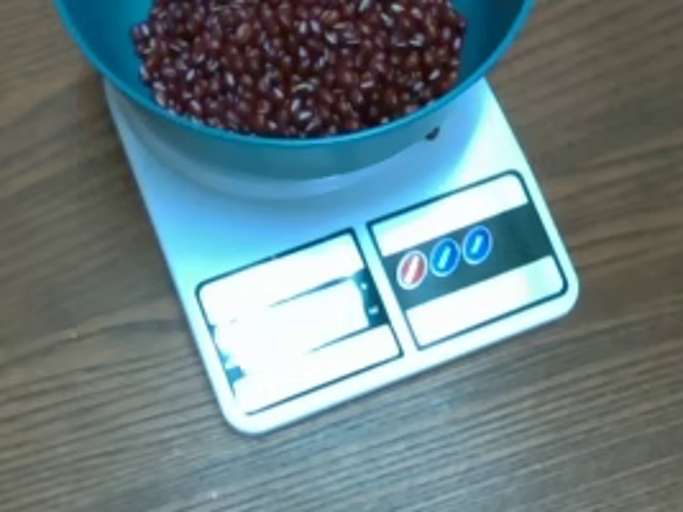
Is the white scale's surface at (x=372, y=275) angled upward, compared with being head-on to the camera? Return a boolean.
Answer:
true
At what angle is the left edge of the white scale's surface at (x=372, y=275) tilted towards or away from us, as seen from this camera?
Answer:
towards by 7°
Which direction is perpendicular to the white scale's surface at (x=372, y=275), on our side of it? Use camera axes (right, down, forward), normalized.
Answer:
x=0.08, y=-0.25, z=-0.96
